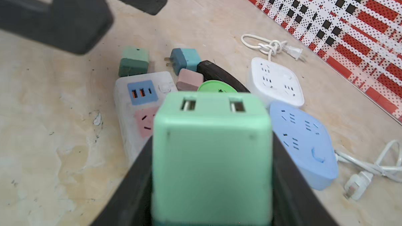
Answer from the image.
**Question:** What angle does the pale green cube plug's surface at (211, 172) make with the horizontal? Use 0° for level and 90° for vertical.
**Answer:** 59°.

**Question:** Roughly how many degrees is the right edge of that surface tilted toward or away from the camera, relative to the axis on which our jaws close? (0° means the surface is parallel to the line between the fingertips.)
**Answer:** 0°.

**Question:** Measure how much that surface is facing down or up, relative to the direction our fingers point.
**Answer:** 31° up.

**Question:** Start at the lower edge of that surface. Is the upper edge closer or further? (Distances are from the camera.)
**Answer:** Closer.

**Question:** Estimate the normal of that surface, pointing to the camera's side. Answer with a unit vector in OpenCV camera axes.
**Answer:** x=-0.02, y=0.29, z=-0.96

